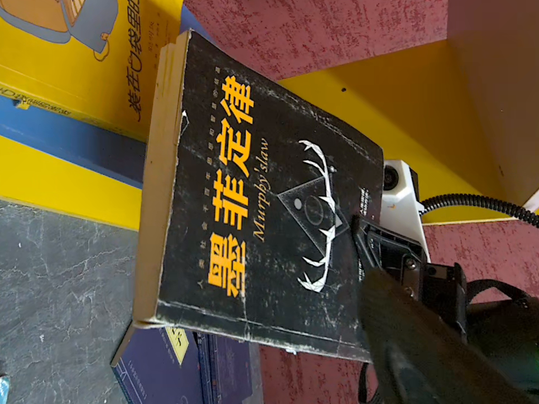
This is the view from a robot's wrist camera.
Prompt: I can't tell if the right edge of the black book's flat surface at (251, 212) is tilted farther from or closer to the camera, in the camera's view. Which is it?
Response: farther

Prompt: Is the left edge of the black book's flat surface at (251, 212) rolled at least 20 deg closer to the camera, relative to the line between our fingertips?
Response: yes

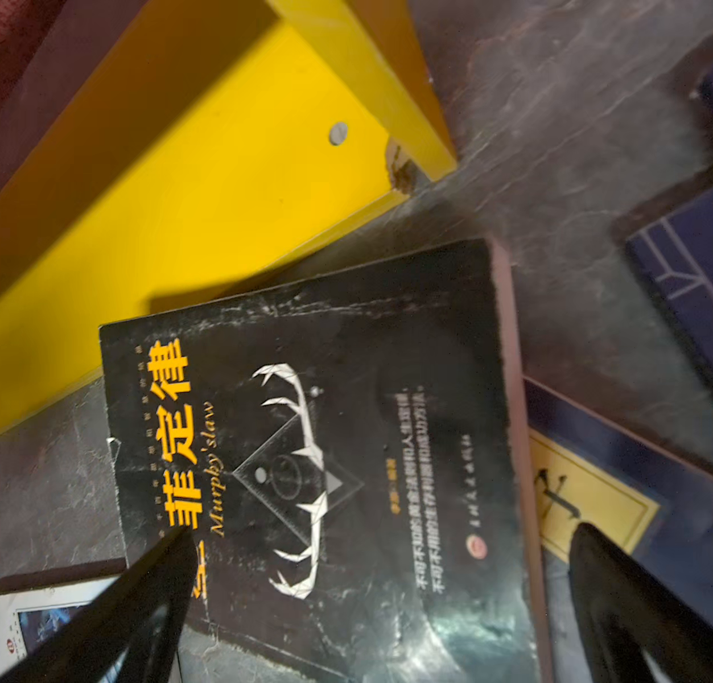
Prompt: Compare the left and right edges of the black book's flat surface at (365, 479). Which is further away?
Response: left

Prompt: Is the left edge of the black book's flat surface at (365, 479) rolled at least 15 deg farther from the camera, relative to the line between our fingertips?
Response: yes

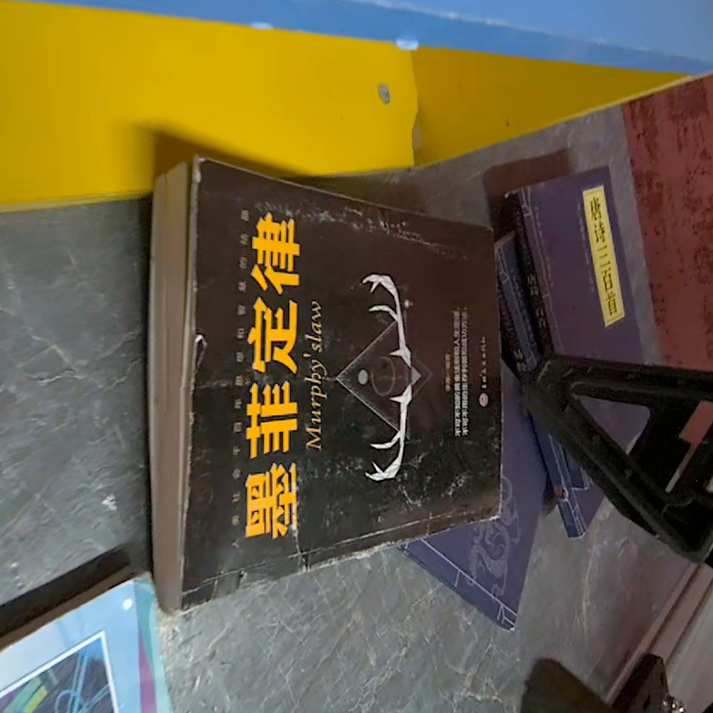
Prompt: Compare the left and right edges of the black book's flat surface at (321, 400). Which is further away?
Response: right

